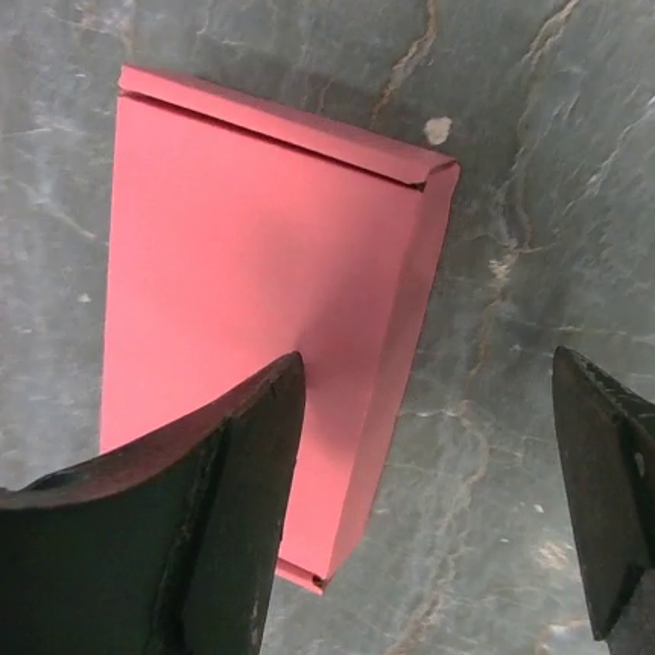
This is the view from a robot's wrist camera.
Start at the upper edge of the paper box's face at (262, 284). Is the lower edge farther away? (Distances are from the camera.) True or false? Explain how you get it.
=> Normal (right, down, forward): [-0.44, 0.36, -0.82]
Result: True.
